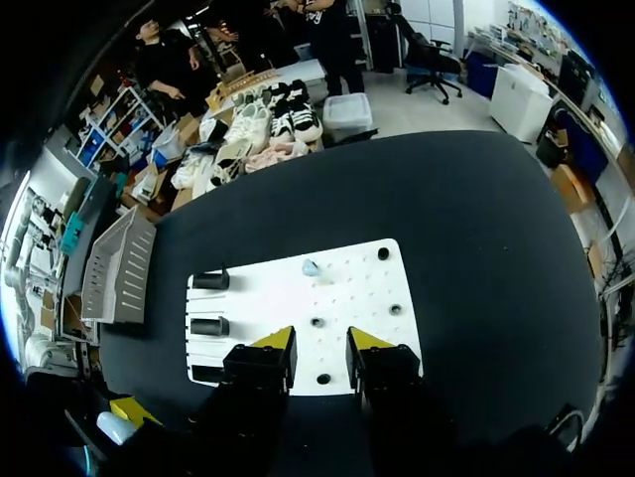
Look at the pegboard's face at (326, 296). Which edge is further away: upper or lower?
Upper.
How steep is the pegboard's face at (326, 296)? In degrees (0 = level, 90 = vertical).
1°.
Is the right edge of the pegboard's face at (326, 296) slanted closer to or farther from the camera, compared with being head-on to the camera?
Closer.
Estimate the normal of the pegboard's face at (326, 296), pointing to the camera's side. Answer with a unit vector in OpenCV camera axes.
x=-0.24, y=-0.43, z=-0.87
